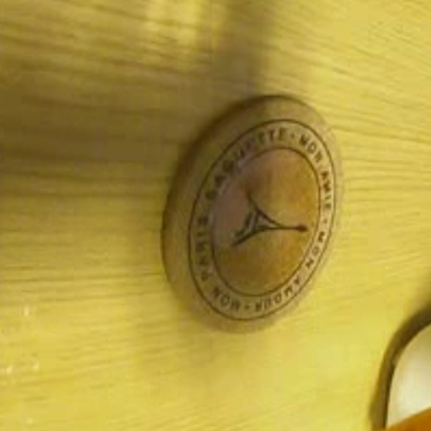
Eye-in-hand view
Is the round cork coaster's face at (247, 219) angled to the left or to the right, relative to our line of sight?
to the right
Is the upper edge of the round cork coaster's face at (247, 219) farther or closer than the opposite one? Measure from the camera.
closer
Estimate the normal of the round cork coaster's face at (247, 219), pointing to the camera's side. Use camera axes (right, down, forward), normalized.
[0.66, 0.22, -0.72]
